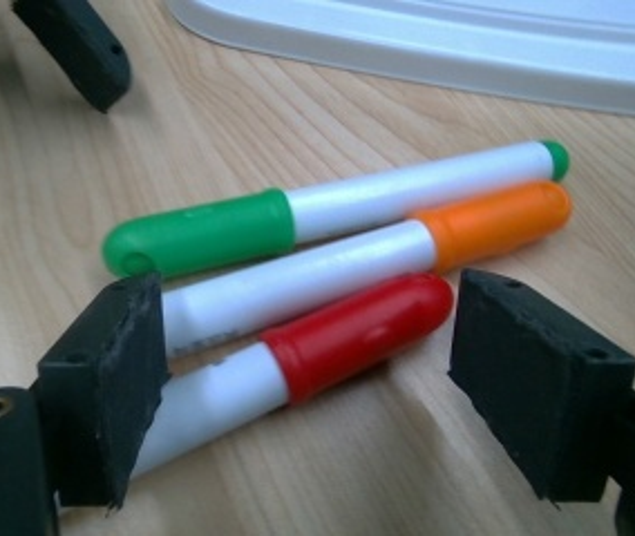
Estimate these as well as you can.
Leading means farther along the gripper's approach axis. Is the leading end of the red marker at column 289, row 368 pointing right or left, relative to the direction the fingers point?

right

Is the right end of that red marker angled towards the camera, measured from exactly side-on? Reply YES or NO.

NO

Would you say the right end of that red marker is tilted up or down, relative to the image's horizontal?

up

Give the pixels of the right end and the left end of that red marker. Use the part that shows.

column 449, row 287 and column 123, row 451

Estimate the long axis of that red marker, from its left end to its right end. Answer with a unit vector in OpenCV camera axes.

[0.86, -0.39, 0.33]

